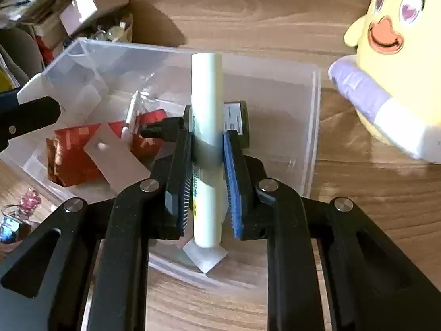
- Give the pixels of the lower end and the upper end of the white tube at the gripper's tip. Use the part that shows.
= (208, 247) and (207, 53)
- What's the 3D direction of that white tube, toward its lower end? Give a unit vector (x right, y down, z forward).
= [0.00, 0.97, 0.23]
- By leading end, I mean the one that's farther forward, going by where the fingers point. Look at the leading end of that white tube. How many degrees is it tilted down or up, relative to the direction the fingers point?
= 68° up
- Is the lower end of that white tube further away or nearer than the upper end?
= Further away
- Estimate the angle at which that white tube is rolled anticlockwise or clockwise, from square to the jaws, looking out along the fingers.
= 0°
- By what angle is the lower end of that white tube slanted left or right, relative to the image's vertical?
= 0°
